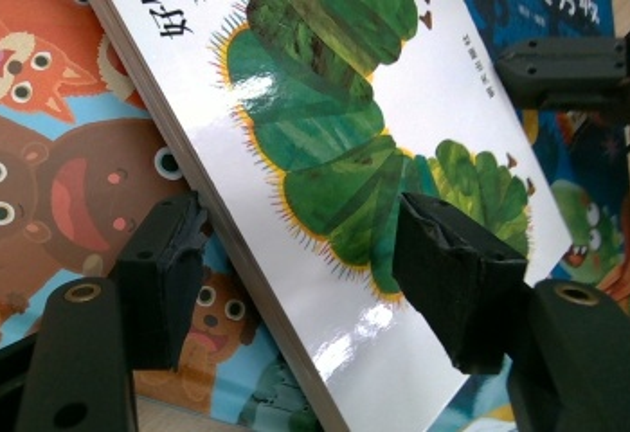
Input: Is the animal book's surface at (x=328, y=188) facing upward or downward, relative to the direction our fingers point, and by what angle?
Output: Up by 26°.
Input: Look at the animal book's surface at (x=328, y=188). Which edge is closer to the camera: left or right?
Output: Left.
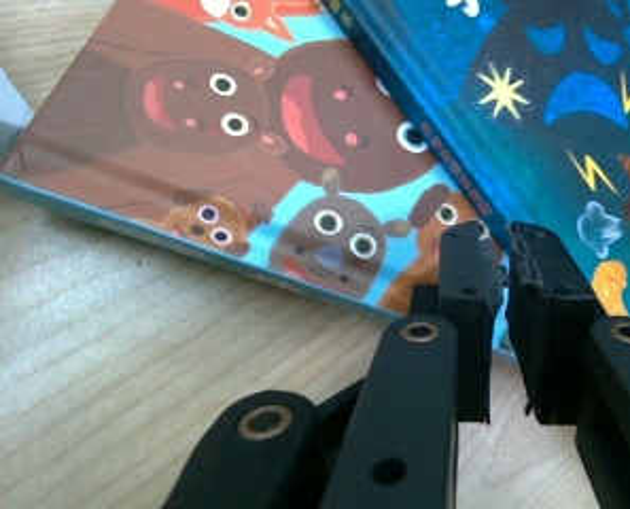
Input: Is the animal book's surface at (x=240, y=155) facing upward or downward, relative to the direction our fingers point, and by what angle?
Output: Up by 33°.
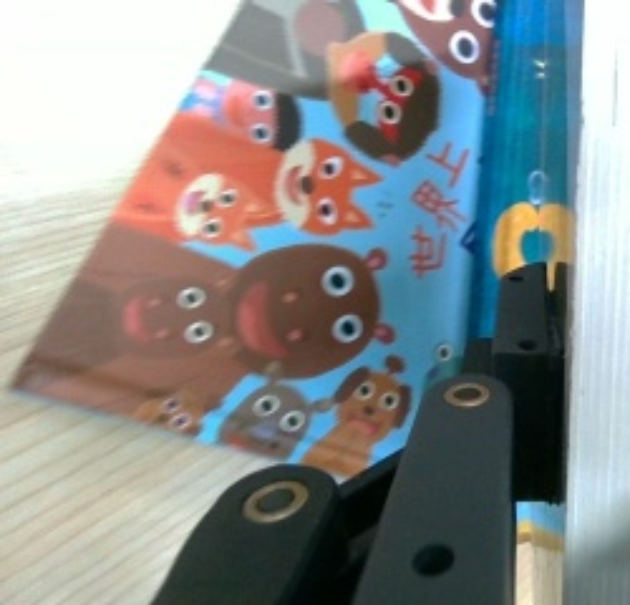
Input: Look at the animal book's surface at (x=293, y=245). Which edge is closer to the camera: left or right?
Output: Left.
